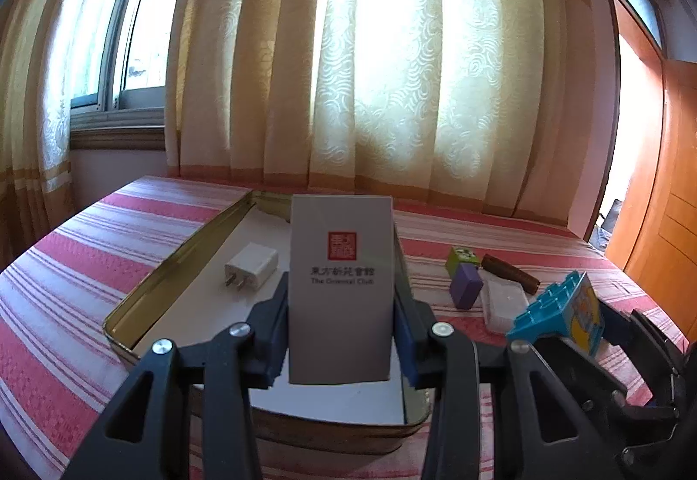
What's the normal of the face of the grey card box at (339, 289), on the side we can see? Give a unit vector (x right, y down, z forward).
[0.08, -0.09, -0.99]
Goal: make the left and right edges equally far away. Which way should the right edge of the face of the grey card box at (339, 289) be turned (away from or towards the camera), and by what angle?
Turn it towards the camera by 2°
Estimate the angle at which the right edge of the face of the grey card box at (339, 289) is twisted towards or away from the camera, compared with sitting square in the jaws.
Away from the camera by 2°
